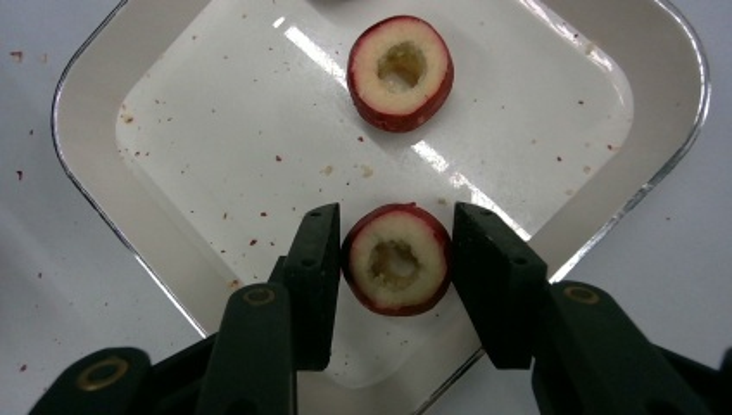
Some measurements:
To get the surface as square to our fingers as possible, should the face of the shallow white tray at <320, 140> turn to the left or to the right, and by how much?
Turn it to the right by 9 degrees.

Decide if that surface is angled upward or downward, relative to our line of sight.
Upward.

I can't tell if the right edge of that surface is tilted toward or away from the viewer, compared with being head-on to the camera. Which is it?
Toward the viewer.

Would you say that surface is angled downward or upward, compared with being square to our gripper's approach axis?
Upward.

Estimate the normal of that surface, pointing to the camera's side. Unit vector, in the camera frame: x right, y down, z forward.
(-0.14, -0.07, -0.99)

